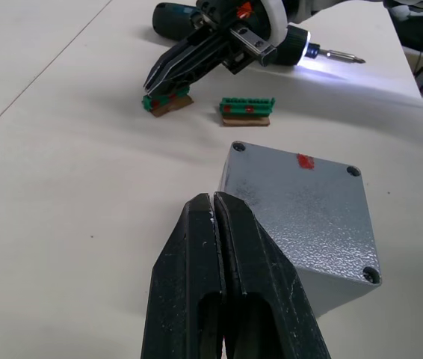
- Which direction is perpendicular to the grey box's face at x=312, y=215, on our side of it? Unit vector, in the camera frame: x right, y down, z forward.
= x=0.15, y=-0.60, z=-0.79
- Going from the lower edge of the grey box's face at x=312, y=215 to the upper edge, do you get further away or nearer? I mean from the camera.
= further away
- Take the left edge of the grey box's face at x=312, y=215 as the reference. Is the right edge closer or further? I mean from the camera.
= further
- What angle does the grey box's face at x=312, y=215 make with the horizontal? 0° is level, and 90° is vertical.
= 1 degree
